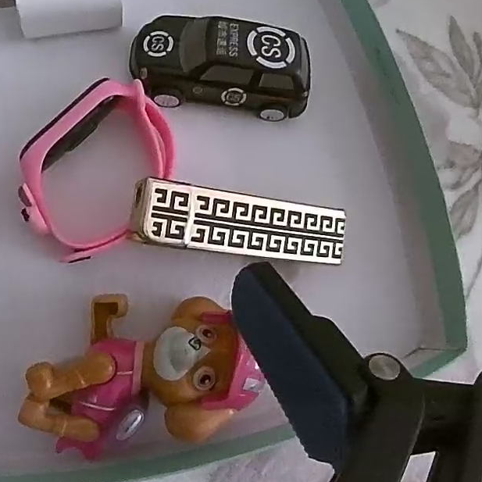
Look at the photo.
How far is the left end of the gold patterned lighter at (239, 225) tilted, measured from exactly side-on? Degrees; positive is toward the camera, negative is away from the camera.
28
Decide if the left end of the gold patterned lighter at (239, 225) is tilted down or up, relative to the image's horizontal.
Up
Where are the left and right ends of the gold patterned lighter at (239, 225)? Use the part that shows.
(133, 205) and (345, 243)
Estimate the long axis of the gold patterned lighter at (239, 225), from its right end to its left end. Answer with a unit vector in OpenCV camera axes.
[-0.88, -0.16, -0.45]
